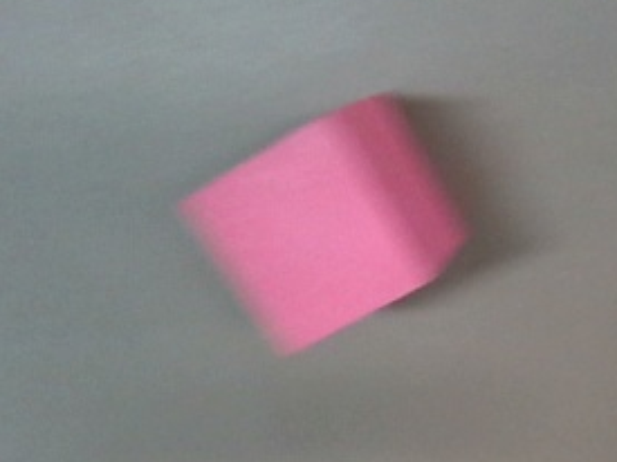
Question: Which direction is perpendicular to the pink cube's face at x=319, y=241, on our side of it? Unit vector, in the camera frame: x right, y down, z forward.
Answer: [-0.41, 0.24, -0.88]

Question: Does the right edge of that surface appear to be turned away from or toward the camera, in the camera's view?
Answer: toward

